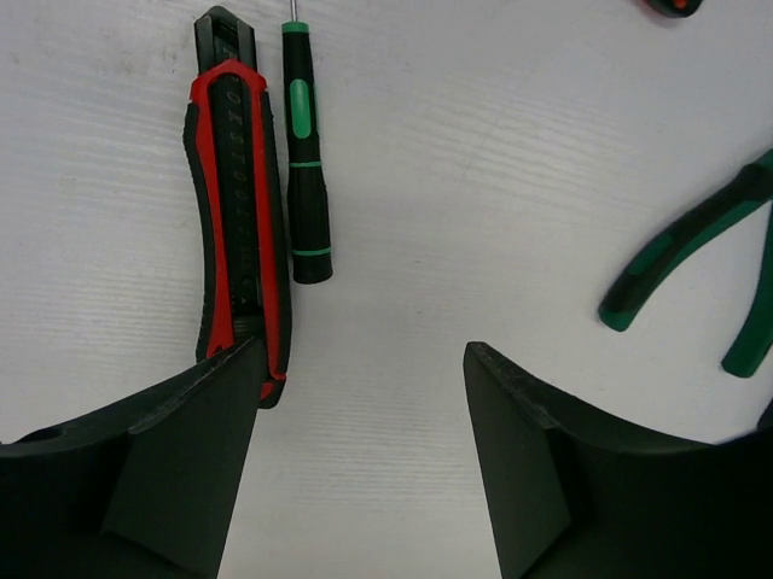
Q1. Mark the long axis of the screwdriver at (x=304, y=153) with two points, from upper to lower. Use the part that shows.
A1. (x=295, y=0) and (x=312, y=284)

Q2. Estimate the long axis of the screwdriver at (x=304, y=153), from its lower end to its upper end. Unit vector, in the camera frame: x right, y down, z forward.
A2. x=-0.01, y=-0.96, z=-0.28

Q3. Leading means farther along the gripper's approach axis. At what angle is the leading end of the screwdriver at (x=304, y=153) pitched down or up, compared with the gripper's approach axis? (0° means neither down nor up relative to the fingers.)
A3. 57 degrees up

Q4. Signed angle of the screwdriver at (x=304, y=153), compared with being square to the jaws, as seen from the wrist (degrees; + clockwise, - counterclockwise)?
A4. -1

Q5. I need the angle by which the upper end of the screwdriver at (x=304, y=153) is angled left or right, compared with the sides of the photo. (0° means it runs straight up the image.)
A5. 3 degrees left

